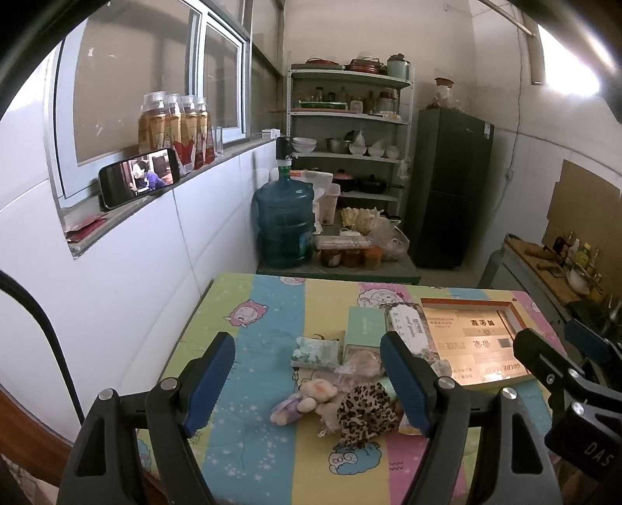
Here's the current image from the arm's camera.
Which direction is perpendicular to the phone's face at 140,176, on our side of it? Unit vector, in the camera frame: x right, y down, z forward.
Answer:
[0.84, 0.14, -0.53]
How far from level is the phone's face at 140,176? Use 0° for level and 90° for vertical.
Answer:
81°
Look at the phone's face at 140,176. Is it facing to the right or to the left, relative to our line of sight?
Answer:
Right
